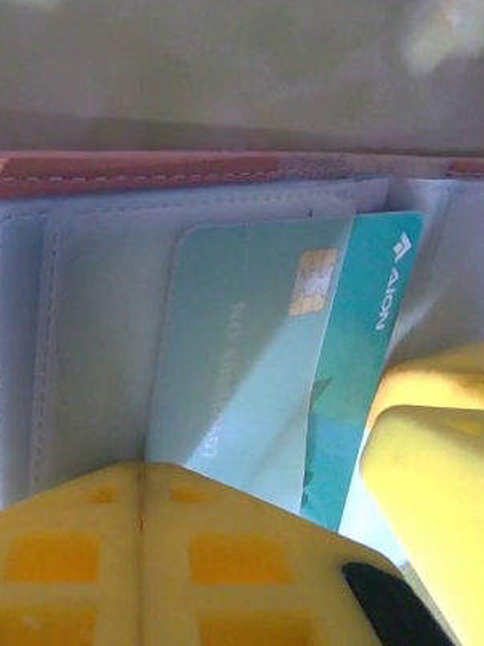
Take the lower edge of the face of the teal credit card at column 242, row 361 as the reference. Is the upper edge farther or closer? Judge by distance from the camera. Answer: closer
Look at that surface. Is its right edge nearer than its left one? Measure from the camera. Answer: no
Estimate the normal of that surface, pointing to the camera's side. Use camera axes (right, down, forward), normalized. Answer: [0.62, 0.39, -0.68]
